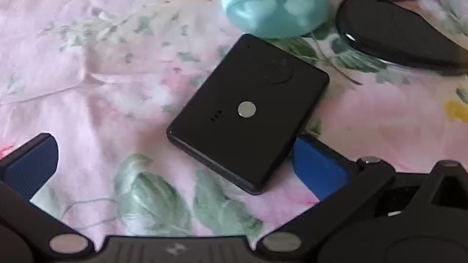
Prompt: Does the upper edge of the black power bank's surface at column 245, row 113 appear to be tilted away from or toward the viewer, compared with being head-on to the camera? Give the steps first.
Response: Normal (right, down, forward): [0.00, -0.39, -0.92]
Result: away from the viewer

